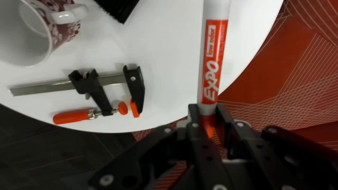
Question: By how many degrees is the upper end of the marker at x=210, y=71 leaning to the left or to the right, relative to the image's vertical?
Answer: 5 deg right.

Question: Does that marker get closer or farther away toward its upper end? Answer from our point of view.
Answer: Closer.

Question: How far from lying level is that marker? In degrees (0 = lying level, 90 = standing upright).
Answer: 9 deg.

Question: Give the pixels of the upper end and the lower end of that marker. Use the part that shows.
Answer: x=215, y=0 and x=204, y=136

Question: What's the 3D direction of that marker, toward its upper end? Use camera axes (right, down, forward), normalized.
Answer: [-0.02, -0.90, -0.44]

